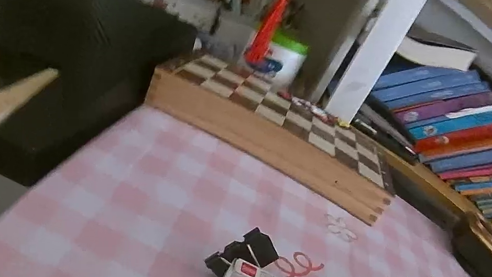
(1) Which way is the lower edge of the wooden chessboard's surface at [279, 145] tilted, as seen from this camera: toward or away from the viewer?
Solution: Away.
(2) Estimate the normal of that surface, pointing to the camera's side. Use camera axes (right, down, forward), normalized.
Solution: [-0.16, 0.26, -0.95]
